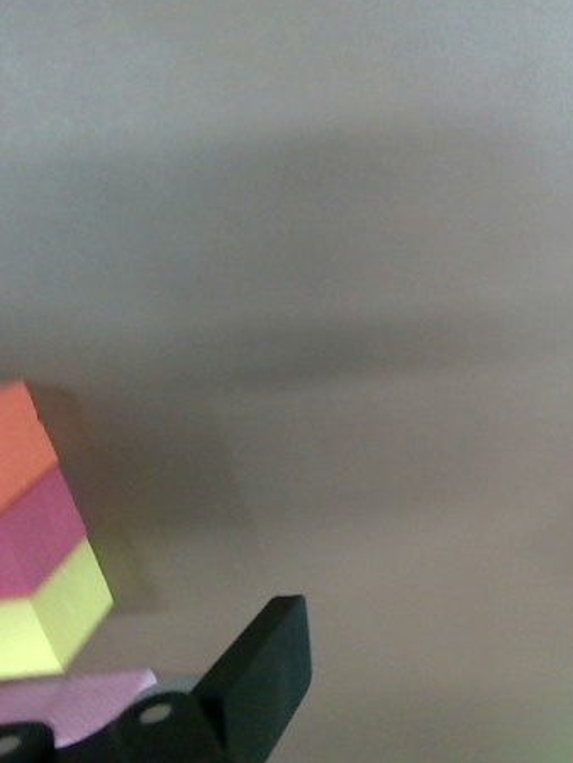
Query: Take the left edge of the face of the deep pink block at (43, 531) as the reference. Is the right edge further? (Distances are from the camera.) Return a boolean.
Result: true
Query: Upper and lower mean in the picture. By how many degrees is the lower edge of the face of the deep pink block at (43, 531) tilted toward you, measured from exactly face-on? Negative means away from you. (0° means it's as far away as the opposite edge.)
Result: 3
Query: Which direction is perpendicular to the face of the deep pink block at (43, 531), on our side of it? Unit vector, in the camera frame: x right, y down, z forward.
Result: [0.95, -0.08, -0.30]
